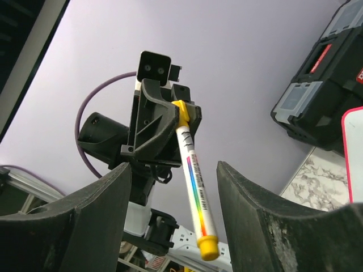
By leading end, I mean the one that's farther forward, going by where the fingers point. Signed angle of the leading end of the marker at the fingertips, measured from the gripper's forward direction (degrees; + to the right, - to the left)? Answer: -7
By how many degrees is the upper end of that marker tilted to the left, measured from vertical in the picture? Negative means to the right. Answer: 12
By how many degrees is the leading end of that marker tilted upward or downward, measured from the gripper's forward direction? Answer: 13° down
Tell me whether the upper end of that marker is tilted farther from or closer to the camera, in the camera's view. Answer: farther
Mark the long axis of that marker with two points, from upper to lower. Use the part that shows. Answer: [177, 100] and [211, 260]
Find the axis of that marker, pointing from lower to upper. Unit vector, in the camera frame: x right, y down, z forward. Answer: (-0.11, -0.59, 0.80)
